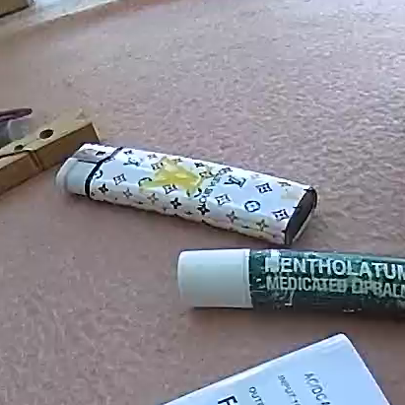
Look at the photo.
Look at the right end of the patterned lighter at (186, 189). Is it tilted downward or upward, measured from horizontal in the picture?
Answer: Down.
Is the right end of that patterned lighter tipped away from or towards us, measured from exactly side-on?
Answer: Towards.
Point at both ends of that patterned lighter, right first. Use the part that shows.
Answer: (311, 225) and (58, 165)
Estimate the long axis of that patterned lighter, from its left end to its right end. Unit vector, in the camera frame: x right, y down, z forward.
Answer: [0.86, 0.21, -0.47]
